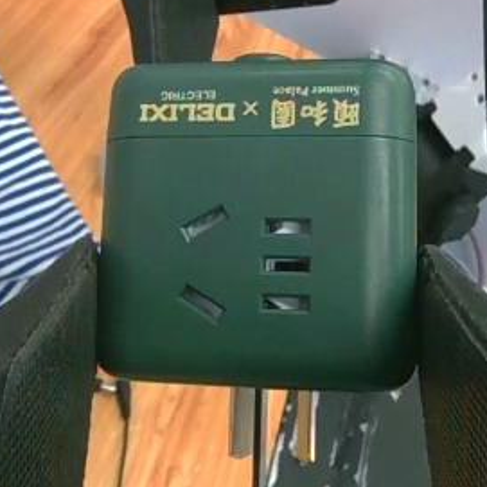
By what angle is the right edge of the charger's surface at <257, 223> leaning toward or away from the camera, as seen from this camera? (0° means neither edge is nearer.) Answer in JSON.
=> {"direction": "toward", "degrees": 11}
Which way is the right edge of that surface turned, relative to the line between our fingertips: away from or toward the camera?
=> Toward
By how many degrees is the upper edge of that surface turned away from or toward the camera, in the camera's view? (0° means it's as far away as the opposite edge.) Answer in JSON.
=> {"direction": "away", "degrees": 2}
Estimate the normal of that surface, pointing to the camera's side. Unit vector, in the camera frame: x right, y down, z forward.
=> x=-0.21, y=-0.02, z=-0.98
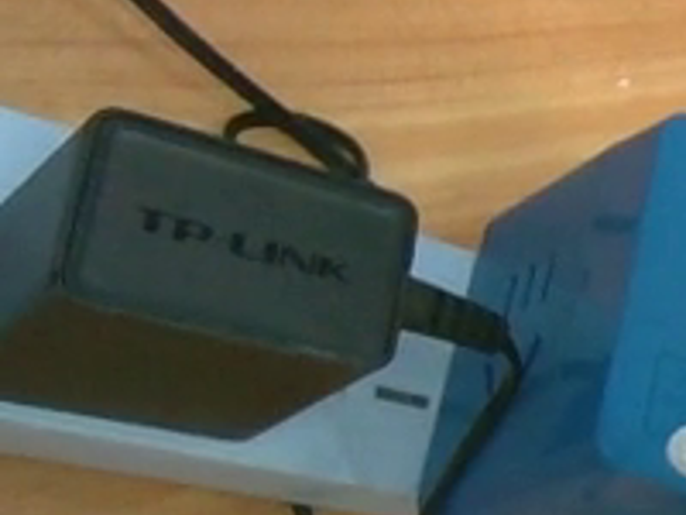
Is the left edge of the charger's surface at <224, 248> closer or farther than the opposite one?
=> Closer
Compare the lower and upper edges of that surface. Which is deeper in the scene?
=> The upper edge
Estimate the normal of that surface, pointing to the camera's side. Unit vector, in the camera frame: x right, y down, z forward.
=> x=0.33, y=-0.25, z=-0.91
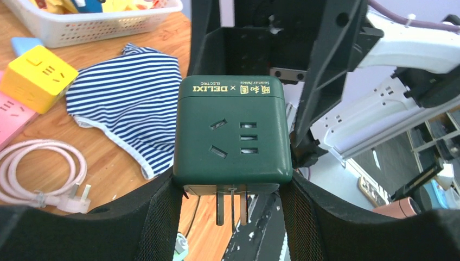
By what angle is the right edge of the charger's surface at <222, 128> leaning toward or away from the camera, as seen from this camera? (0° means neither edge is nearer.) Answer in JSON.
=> {"direction": "toward", "degrees": 2}
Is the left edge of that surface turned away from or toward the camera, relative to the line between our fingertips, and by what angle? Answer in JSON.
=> {"direction": "toward", "degrees": 1}
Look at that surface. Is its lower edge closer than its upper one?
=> Yes
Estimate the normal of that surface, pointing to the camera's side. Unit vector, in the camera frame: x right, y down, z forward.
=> x=0.00, y=-0.33, z=-0.94
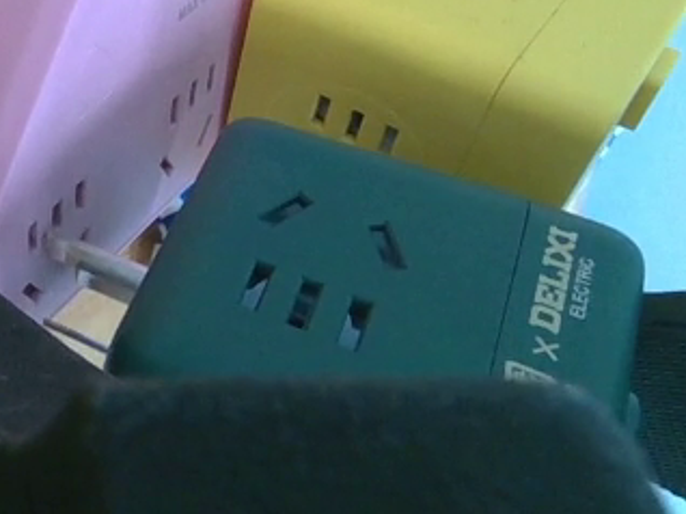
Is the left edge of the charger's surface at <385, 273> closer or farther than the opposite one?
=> Closer
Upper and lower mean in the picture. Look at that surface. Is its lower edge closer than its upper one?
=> Yes
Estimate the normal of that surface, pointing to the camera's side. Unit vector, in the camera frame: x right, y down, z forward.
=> x=0.24, y=-0.59, z=-0.77
